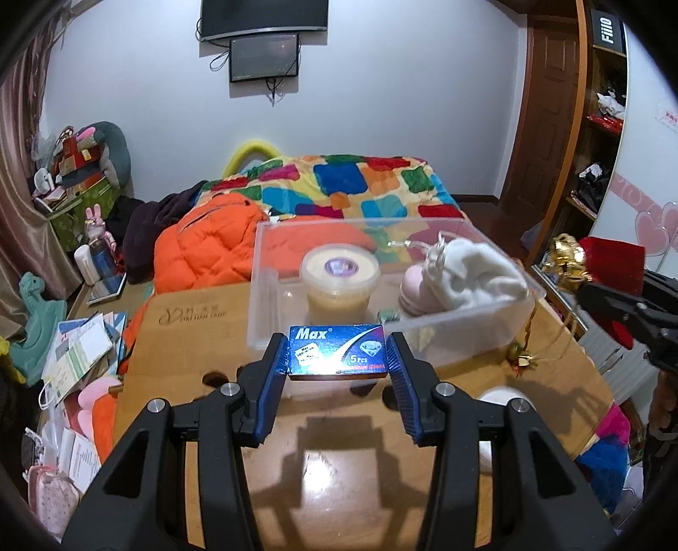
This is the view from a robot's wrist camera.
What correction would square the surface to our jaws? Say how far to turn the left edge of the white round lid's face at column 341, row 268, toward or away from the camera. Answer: turn it away from the camera by 5°
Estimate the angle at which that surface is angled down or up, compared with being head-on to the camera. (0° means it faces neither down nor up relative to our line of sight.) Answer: up by 51°
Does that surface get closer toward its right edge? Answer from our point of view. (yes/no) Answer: no
